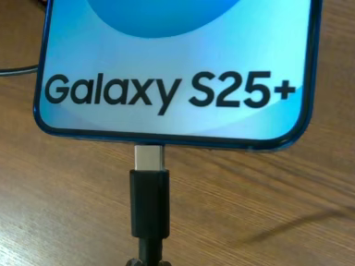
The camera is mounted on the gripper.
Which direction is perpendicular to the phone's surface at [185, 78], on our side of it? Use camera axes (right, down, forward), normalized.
(-0.22, -0.18, -0.96)
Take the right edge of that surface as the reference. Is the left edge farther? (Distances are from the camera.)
Yes
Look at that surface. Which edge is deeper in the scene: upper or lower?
The upper edge
